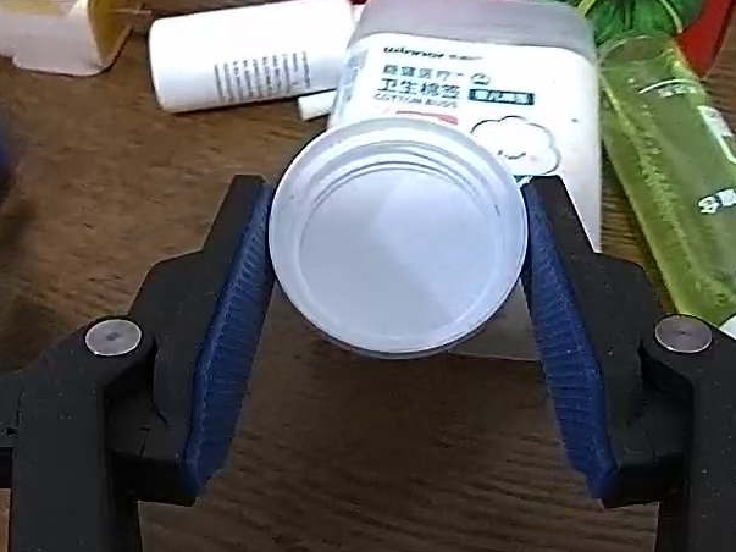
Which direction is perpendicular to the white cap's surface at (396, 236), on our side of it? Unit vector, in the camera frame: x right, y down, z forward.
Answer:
(-0.06, -0.29, -0.95)
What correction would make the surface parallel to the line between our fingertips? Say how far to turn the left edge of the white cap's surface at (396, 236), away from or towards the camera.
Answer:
turn it 2 deg towards the camera
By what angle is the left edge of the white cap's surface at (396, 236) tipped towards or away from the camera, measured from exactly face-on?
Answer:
2 deg away from the camera
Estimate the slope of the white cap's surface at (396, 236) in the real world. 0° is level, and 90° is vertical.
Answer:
15 deg
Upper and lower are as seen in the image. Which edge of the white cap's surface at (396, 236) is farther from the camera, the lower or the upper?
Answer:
the upper edge
